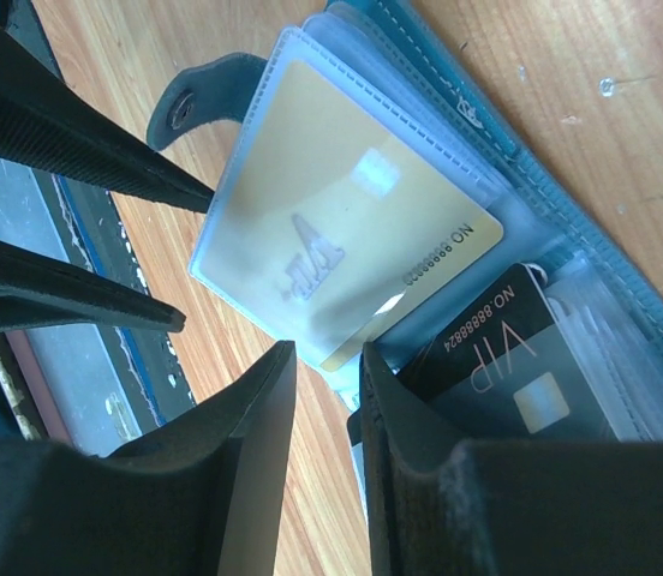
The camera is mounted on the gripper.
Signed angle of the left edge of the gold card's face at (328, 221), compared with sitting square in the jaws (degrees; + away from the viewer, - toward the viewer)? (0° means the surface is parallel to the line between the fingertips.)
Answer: 28
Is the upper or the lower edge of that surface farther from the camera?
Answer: lower
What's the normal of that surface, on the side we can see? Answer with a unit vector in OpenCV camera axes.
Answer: [-0.49, 0.60, -0.63]
